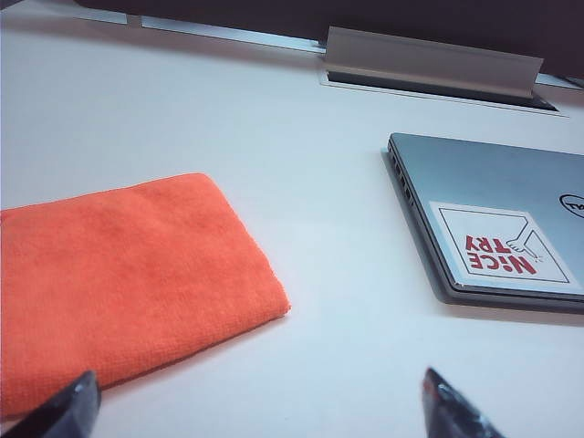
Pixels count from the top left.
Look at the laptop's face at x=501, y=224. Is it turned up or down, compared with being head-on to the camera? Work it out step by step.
Normal (right, down, forward): (0.13, -0.78, -0.61)
Result: Up
